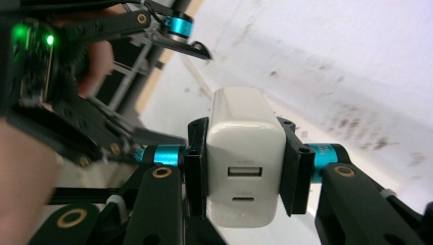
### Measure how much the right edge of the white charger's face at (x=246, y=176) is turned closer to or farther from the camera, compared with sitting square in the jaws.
0 degrees.

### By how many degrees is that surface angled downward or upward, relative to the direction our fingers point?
2 degrees downward.

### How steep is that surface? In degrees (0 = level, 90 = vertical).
53 degrees.

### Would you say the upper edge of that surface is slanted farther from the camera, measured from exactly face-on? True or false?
False.

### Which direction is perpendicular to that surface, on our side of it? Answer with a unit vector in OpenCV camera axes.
(0.01, 0.34, -0.94)

